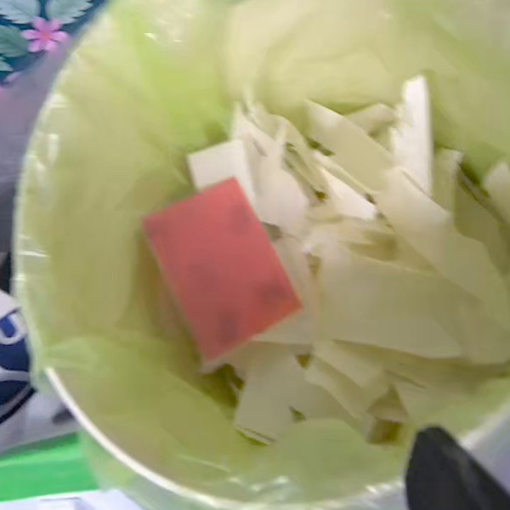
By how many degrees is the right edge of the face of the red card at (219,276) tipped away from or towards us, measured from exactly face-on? 10 deg away from us
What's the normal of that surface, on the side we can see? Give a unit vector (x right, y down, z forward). [0.23, -0.15, -0.96]
